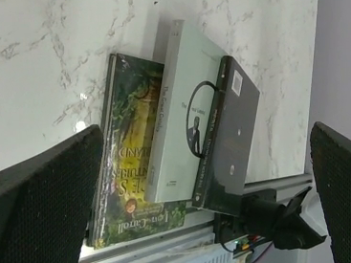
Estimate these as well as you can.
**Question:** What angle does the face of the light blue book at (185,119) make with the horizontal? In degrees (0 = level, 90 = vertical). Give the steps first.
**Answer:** Normal (right, down, forward): (0.84, 0.11, -0.52)
Up: (0.74, 0.11, -0.67)
Result: 10 deg

